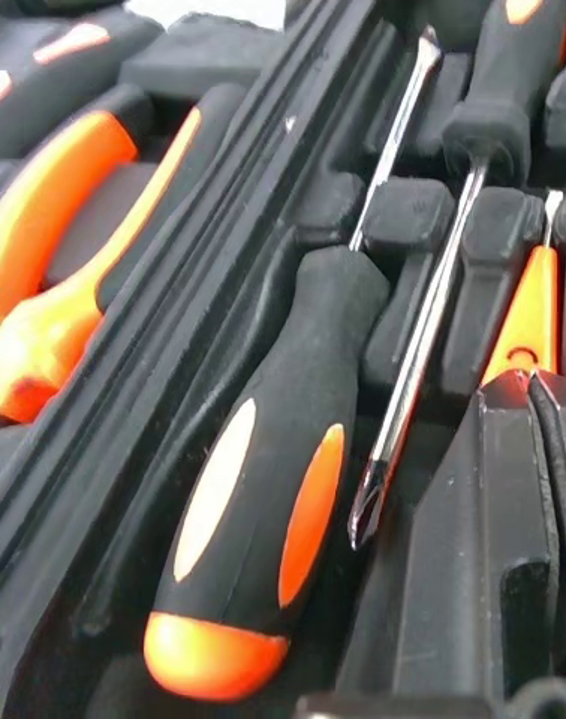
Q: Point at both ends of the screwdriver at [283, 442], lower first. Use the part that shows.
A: [192, 697] and [361, 227]
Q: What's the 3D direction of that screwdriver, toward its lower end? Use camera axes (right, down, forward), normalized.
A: (-0.31, 0.84, -0.45)
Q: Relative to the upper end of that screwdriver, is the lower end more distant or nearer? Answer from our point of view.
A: Nearer
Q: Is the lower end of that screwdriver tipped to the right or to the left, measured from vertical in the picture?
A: Left
